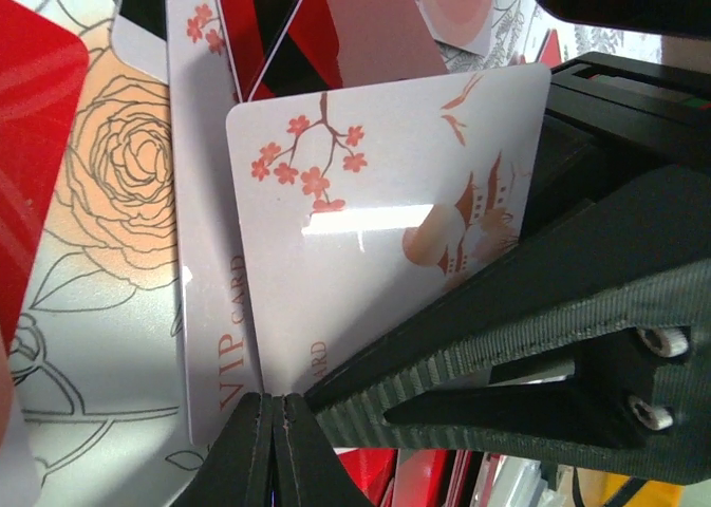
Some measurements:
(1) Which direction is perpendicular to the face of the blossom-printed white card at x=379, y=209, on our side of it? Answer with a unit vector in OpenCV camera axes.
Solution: [0.28, 0.41, -0.87]
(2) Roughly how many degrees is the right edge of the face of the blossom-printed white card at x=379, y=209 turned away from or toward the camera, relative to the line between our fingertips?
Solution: Away from the camera by 7°.
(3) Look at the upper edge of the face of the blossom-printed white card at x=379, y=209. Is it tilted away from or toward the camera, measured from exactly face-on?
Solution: Toward the camera.
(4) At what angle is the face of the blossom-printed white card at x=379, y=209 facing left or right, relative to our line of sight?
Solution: Right by 20°.
